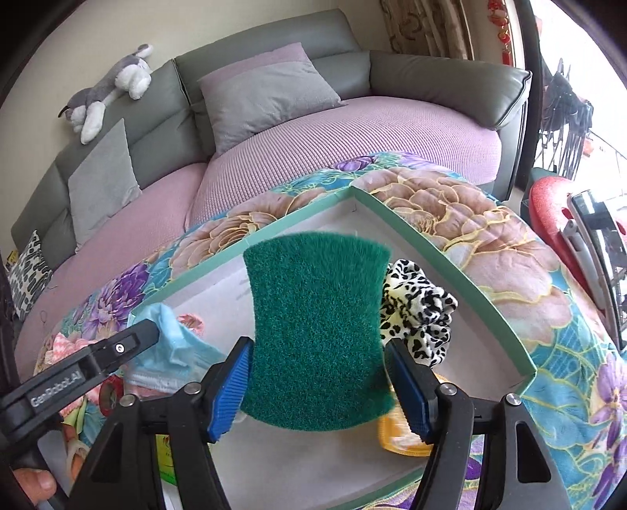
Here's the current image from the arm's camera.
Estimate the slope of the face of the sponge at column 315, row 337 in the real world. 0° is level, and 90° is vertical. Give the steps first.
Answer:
Normal (right, down, forward): (-0.03, -0.35, -0.94)
Up: (-0.28, -0.66, -0.70)
Result: 27°
